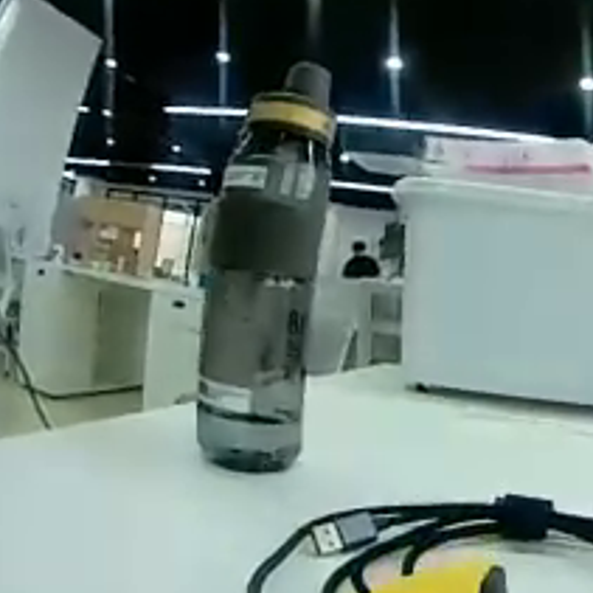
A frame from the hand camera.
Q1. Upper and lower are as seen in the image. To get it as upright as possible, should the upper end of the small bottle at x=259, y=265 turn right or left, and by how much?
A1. turn it right by 1 deg

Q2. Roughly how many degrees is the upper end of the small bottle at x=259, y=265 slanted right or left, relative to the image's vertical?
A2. right by 8 deg

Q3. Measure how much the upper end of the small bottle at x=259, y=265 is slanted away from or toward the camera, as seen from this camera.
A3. away by 3 deg

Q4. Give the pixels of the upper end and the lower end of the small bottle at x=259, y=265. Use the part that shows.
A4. x=302, y=62 and x=246, y=471

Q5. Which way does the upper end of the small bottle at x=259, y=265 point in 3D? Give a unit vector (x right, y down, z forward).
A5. (0.13, -0.99, 0.01)

